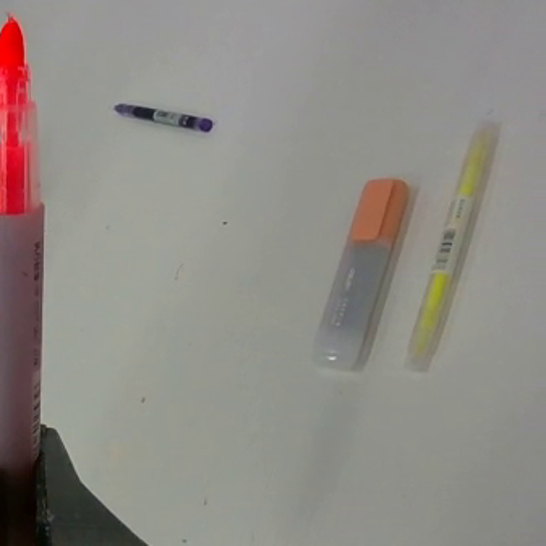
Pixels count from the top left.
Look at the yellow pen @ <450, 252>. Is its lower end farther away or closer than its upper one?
Closer.
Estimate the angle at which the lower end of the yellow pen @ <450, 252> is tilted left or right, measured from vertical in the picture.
16 degrees left.
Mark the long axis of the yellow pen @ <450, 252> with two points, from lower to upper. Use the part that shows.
<417, 368> and <487, 123>
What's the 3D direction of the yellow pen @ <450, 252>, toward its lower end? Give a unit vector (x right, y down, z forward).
[-0.27, 0.84, -0.46]
